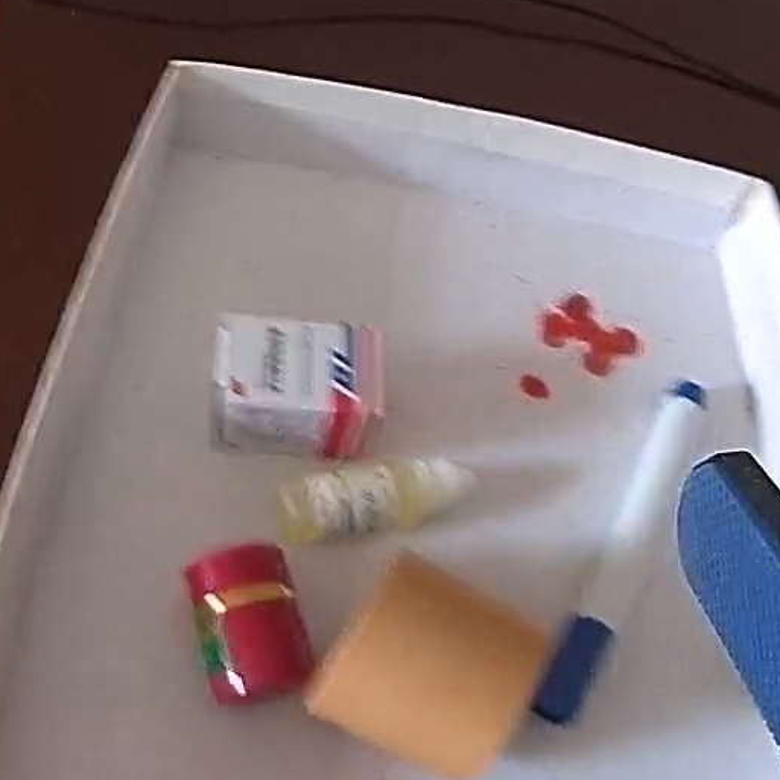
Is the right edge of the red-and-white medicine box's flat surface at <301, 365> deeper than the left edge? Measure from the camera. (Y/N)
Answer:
Y
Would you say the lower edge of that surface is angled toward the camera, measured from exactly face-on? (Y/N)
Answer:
Y
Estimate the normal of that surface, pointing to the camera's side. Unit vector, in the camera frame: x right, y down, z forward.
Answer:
[0.22, -0.49, -0.84]
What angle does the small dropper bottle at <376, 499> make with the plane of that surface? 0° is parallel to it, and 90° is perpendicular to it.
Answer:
9 deg
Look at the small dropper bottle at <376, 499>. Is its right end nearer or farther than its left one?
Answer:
Farther
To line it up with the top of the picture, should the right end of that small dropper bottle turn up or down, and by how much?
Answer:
Turn it down by 10 deg
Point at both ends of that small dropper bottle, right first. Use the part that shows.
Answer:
<476, 480> and <276, 515>
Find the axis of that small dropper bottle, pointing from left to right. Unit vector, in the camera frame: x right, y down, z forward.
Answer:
[0.88, -0.11, 0.47]
